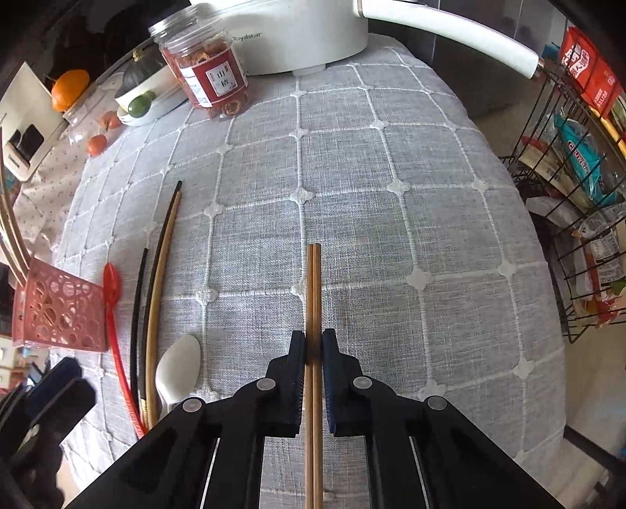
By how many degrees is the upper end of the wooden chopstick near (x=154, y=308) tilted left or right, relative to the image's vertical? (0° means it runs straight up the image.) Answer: 6° right
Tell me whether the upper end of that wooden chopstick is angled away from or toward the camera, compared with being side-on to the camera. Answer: Away from the camera
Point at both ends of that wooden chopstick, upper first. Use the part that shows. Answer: (x=180, y=190) and (x=154, y=429)
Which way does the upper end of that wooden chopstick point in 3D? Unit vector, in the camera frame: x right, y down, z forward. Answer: (0.00, -0.92, 0.39)
